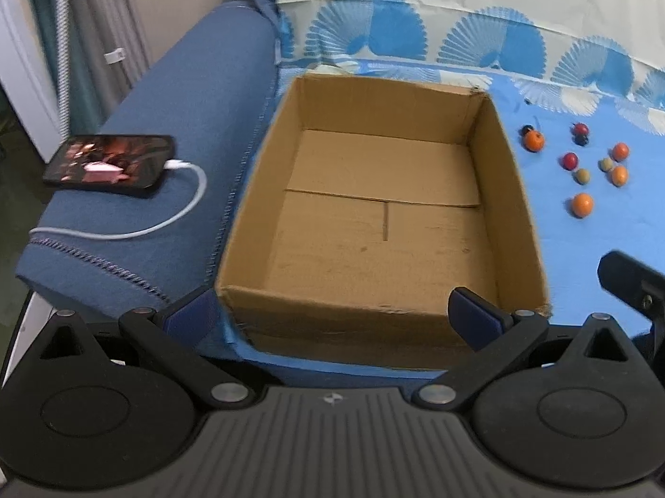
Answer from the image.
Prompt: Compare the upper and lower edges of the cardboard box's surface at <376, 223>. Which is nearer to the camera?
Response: the lower edge

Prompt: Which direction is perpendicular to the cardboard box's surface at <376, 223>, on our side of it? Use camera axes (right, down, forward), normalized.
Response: [-0.01, -0.54, -0.84]

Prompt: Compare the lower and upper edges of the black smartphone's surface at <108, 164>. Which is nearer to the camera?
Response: the lower edge

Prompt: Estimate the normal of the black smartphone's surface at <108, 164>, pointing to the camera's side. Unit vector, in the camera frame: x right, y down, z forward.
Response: [0.07, -0.53, -0.84]

